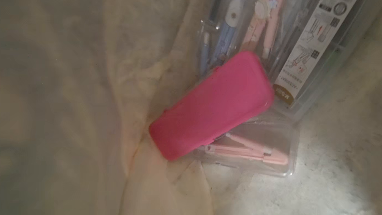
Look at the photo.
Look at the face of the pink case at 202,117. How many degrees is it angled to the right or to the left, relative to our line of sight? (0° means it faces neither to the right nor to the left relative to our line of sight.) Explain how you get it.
Normal (right, down, forward): x=-0.61, y=0.15, z=-0.78
Result: Left by 35°.
